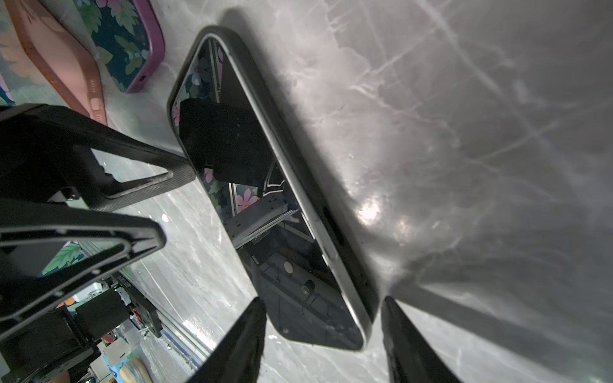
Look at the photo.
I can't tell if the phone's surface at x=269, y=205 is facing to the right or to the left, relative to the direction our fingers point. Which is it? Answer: Left.
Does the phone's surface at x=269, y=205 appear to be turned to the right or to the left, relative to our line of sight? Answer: Left.
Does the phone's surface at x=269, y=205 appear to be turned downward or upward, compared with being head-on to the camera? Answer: Down.
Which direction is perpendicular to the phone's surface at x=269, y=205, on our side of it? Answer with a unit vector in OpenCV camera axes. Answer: (-0.57, 0.31, -0.76)
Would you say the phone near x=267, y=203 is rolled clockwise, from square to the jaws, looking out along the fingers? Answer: No.
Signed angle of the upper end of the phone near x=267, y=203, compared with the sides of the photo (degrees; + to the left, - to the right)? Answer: 27
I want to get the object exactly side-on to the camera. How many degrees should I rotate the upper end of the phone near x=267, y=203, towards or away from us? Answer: Turn it 3° towards us.
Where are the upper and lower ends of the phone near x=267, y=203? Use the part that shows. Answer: x=182, y=35 and x=348, y=361
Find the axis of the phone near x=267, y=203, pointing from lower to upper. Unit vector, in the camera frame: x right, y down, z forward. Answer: (-0.48, -0.88, 0.00)
